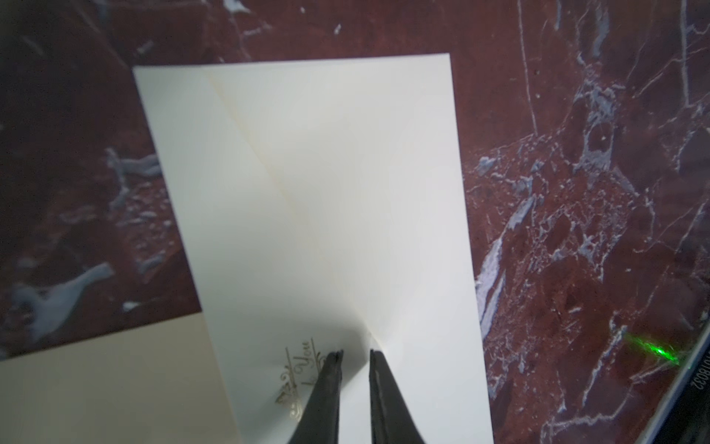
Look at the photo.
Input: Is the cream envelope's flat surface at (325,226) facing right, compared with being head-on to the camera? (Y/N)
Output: Y
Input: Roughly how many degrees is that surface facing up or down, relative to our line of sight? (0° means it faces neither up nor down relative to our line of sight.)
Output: down by 6°
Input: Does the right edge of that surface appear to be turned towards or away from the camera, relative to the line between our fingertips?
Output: away
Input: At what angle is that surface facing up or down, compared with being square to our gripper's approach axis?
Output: up by 22°
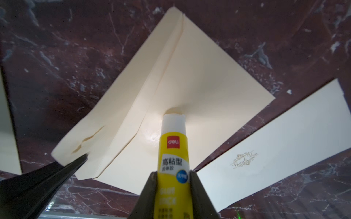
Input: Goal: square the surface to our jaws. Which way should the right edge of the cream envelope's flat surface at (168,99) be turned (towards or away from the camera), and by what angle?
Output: turn it towards the camera by 1°
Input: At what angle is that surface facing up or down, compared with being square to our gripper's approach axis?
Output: down by 4°
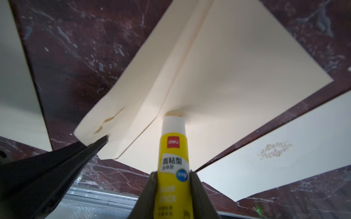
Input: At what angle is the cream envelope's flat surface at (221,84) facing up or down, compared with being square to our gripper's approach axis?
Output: down by 10°
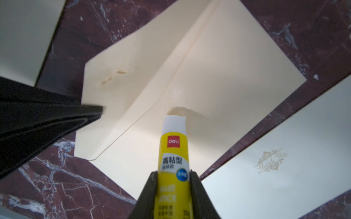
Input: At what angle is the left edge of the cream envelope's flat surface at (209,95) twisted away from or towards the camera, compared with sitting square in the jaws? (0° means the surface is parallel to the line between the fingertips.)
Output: away by 3°
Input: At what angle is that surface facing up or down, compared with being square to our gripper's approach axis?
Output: up by 14°
